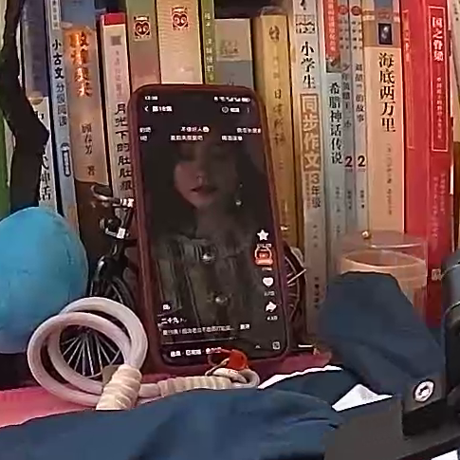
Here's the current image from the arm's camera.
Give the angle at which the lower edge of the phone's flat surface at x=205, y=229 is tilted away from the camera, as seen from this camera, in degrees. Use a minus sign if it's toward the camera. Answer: -16
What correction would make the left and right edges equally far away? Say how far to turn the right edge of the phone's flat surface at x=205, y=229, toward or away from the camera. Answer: Turn it toward the camera by 15°
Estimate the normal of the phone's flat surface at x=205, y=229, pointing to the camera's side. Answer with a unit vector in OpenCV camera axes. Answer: [0.28, -0.27, -0.92]
